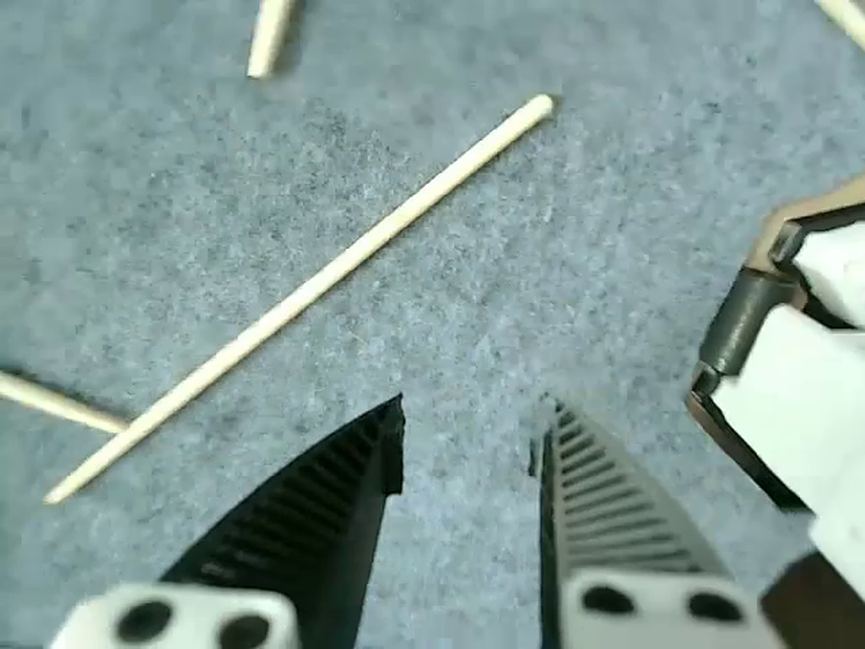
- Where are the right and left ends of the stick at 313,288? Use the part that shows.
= 549,97 and 47,503
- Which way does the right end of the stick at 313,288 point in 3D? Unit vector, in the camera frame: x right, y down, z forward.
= [0.78, -0.60, -0.15]
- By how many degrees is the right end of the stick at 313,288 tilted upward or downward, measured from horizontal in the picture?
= upward by 39 degrees
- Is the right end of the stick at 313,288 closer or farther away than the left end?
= closer
